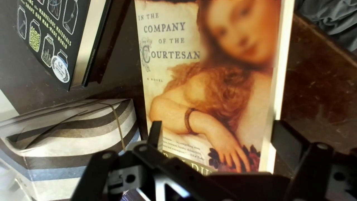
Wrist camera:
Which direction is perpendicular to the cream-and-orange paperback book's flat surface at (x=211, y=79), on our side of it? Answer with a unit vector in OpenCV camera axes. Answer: x=-0.56, y=0.24, z=-0.79
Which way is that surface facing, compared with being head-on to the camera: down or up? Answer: Down.
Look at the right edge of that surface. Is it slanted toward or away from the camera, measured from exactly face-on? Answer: Toward the camera.
